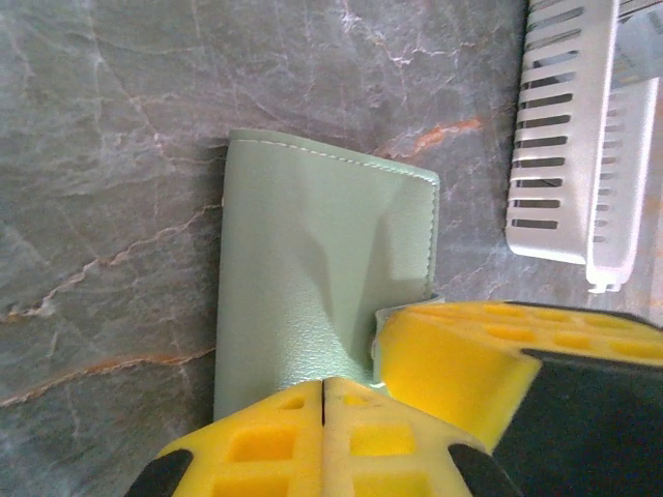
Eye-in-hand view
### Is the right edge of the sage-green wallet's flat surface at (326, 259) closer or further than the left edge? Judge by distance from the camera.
Further

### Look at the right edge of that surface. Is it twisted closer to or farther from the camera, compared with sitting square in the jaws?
Farther from the camera

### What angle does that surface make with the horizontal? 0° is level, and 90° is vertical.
4 deg

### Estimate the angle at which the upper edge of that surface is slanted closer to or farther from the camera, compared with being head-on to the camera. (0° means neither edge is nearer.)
8 deg closer to the camera

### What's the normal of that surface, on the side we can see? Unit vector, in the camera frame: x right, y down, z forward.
[0.64, 0.08, -0.76]

